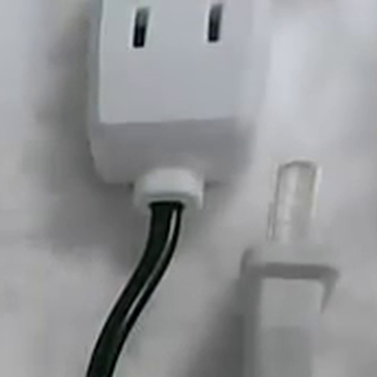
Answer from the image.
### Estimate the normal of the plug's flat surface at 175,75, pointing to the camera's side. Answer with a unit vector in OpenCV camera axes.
x=-0.03, y=-0.41, z=-0.91

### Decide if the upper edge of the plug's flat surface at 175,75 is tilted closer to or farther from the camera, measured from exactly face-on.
Farther from the camera

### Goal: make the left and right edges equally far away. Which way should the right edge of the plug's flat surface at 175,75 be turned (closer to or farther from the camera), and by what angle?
Turn it 3° farther from the camera

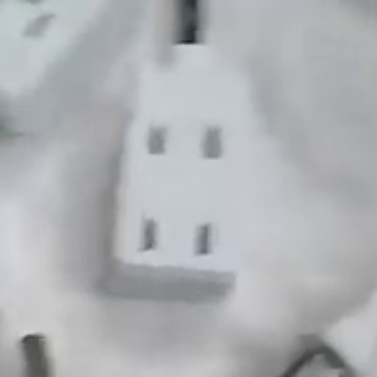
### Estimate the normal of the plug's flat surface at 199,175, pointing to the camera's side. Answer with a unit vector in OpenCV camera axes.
x=0.34, y=-0.41, z=-0.85

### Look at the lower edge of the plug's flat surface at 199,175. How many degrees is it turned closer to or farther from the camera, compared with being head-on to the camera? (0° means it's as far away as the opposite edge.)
26° closer to the camera

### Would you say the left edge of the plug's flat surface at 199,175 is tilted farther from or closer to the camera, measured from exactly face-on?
Closer to the camera

